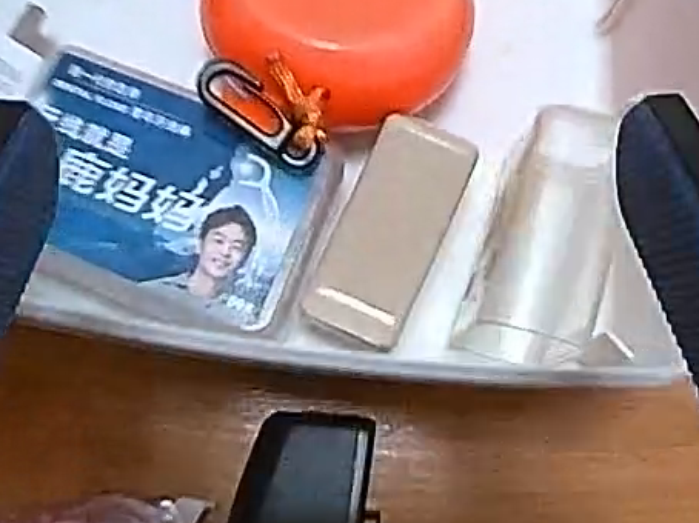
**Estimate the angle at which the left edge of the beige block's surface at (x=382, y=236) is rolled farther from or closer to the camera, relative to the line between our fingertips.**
5 degrees farther

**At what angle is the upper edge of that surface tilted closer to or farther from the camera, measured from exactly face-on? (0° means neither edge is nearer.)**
1 degree closer

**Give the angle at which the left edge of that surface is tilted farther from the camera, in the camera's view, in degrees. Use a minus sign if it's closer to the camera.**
2

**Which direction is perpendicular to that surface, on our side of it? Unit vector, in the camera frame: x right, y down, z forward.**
[-0.08, 0.05, -1.00]

